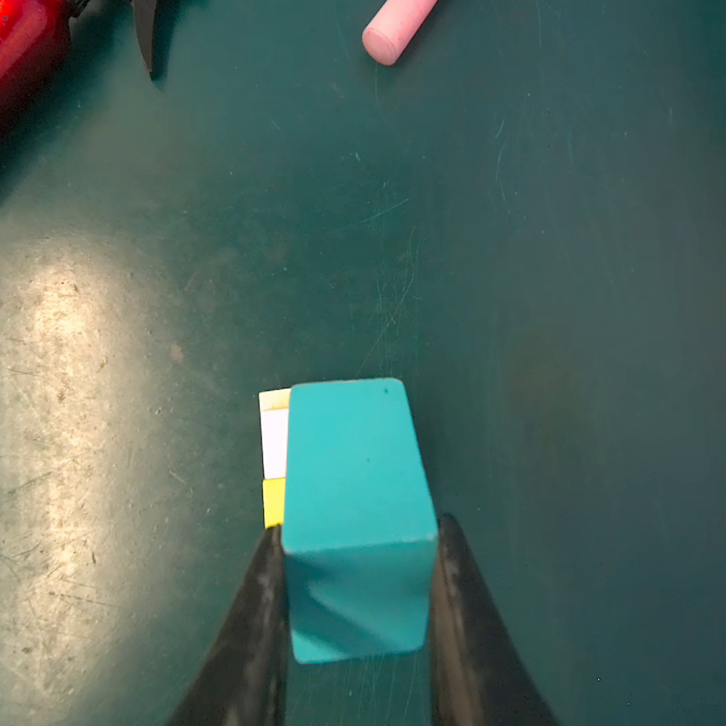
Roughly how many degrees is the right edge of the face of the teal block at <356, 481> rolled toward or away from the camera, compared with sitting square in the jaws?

Toward by 6 degrees

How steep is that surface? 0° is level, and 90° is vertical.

54 degrees

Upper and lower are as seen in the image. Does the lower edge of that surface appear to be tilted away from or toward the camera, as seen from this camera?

Toward

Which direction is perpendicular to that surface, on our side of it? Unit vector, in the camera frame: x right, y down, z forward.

x=-0.08, y=-0.83, z=-0.55

